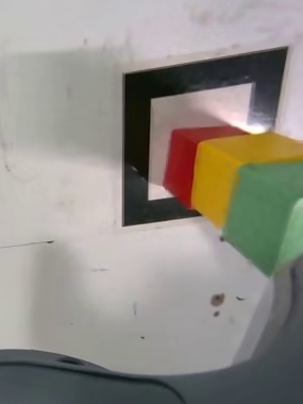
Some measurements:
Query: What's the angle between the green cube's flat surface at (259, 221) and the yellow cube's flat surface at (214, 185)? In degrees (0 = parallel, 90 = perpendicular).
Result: 2°
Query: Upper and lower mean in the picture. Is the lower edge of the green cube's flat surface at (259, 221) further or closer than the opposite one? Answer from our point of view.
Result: further
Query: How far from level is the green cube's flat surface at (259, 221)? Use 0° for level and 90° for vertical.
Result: 89°
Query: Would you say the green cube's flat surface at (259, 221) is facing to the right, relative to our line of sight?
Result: no
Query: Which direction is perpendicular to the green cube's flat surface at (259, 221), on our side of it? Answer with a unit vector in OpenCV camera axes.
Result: (-0.93, 0.11, -0.36)
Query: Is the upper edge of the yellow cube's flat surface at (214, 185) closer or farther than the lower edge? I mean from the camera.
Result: closer
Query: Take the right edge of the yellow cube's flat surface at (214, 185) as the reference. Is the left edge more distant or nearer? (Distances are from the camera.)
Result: more distant
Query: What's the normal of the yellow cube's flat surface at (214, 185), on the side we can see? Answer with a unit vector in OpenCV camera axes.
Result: (-0.94, 0.09, -0.33)
